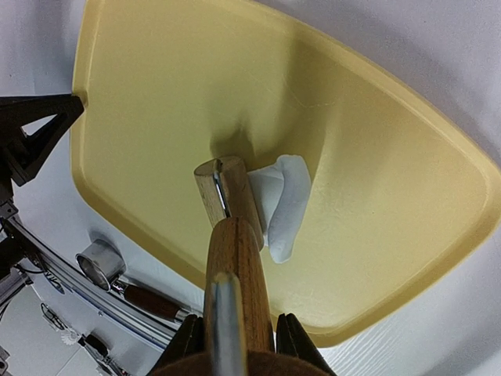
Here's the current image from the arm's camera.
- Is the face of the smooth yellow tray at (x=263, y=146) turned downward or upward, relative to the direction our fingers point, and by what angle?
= Downward by 4 deg
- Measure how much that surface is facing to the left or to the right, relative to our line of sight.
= To the left by 19 deg
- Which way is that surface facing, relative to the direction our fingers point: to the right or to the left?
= To the left
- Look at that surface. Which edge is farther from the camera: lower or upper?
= The lower edge
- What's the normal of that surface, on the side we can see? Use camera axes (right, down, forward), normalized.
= (-0.36, 0.47, -0.81)
